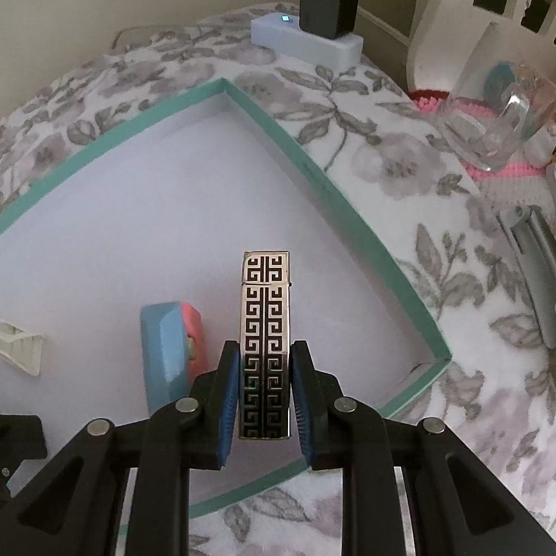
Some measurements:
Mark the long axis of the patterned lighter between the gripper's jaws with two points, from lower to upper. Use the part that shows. (265, 440) and (264, 250)
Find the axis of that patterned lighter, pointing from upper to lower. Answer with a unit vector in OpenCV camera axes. x=0.02, y=0.94, z=-0.33
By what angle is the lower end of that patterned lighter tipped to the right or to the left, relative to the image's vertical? 0 degrees
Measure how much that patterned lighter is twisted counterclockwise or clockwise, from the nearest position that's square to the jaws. 0 degrees
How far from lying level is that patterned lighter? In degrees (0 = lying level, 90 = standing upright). 0 degrees
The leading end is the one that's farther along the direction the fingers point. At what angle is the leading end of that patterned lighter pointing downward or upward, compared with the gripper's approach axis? Up by 55 degrees
